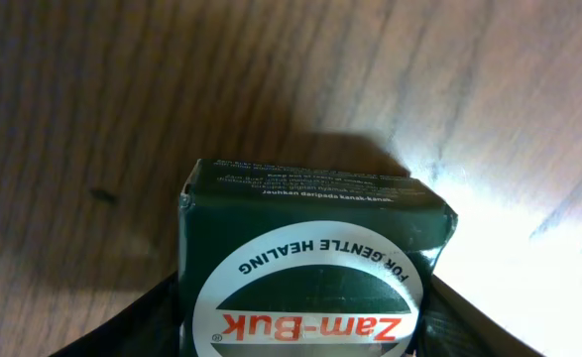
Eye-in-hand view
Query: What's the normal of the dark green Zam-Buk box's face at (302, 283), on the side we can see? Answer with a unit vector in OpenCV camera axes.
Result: [0.11, 0.30, -0.95]
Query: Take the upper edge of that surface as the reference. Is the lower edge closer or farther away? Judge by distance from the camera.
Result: Farther away
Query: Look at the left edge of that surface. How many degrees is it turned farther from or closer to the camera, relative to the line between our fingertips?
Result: Closer by 9°
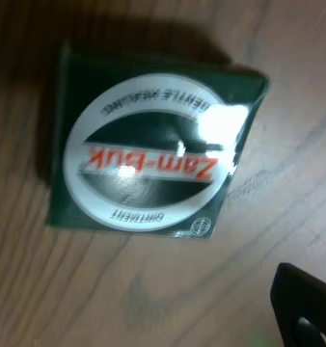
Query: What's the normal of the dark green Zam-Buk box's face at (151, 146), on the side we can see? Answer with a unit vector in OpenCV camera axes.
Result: [0.25, 0.46, -0.85]
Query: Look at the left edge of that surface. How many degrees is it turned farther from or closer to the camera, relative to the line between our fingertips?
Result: Closer by 7°
